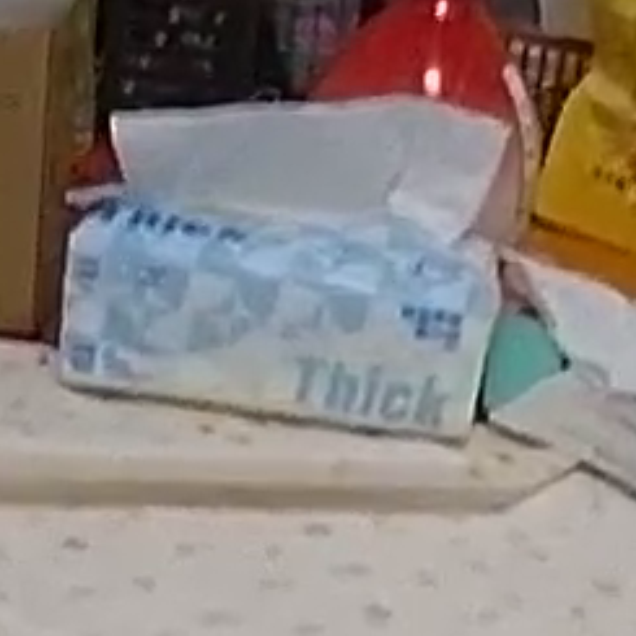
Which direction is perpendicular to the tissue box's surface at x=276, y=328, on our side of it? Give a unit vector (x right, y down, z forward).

[-0.11, 0.17, -0.98]

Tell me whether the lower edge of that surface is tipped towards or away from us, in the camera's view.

Away from us

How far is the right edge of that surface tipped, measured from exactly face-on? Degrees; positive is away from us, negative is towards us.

-8

